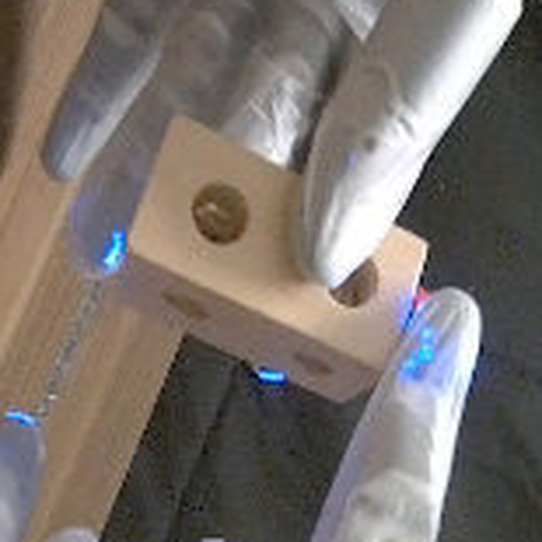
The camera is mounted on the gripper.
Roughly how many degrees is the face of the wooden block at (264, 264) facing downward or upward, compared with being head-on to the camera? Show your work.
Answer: Normal (right, down, forward): x=0.17, y=-0.40, z=-0.90
Result: 24° up
